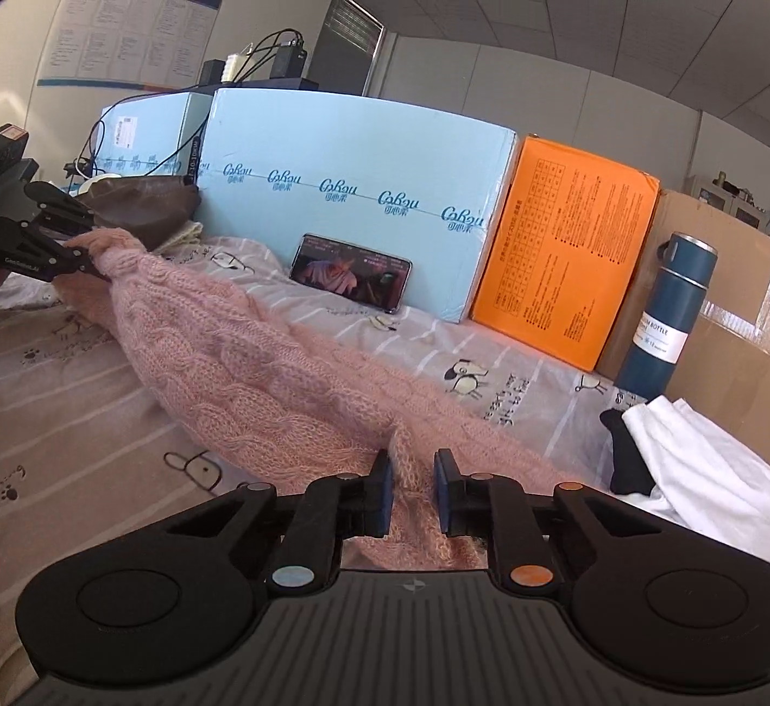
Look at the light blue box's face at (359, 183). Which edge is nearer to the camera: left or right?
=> the right edge
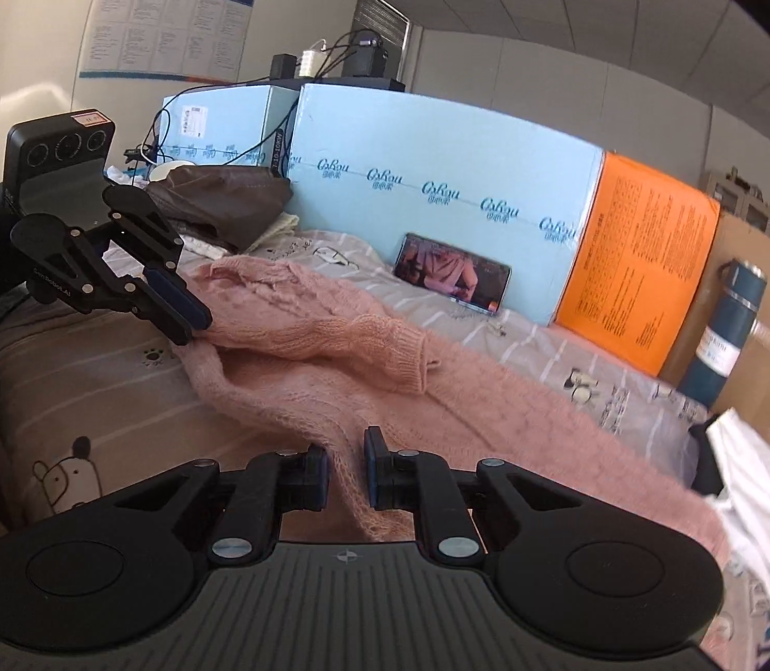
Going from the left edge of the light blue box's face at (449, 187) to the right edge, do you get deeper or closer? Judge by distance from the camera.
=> closer
